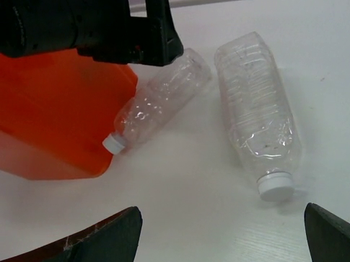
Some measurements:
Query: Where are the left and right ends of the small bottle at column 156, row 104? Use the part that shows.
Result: column 108, row 150 and column 203, row 59
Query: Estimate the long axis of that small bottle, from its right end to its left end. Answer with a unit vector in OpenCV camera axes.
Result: (-0.72, 0.69, 0.05)
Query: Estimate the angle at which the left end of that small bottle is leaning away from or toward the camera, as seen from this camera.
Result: 2° away
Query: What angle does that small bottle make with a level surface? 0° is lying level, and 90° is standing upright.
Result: 2°
